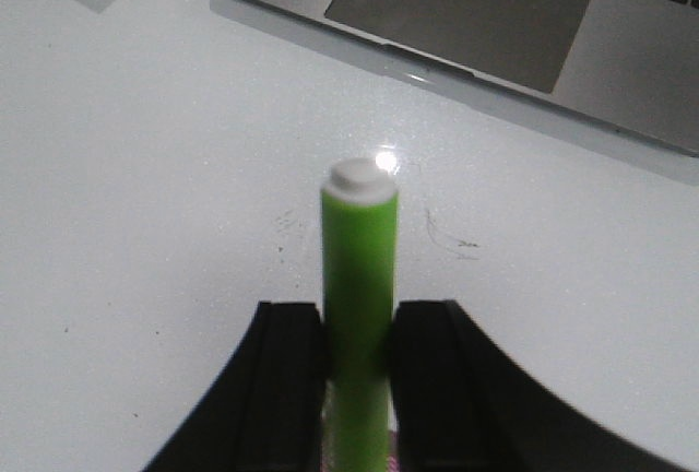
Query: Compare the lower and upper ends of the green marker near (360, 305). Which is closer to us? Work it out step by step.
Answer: Ends: lower (359, 471); upper (360, 158)
Axis, upper to lower (right, down, forward): [0.00, 0.89, 0.46]
Result: Upper
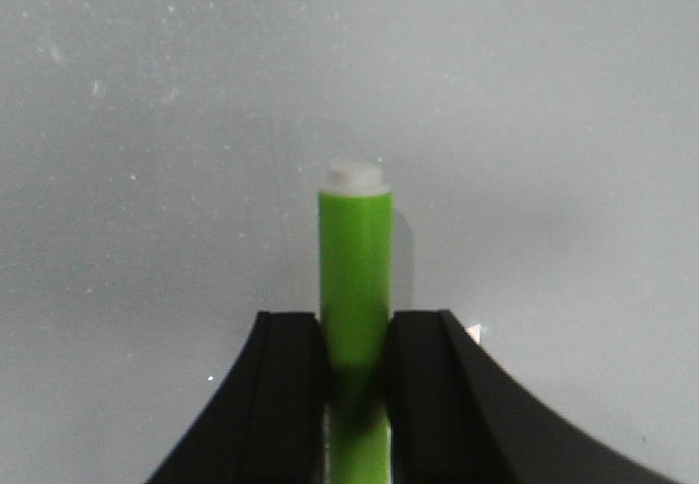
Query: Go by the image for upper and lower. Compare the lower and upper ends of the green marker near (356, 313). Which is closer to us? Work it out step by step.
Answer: Ends: lower (358, 483); upper (355, 163)
Axis, upper to lower (right, down, forward): [0.01, 0.95, 0.32]
Result: Upper
